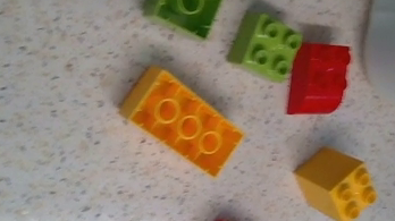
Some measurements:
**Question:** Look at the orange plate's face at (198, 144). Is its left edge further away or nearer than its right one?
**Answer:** Nearer

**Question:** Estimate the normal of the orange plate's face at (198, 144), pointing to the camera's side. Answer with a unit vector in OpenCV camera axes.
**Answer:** [0.44, 0.11, -0.89]

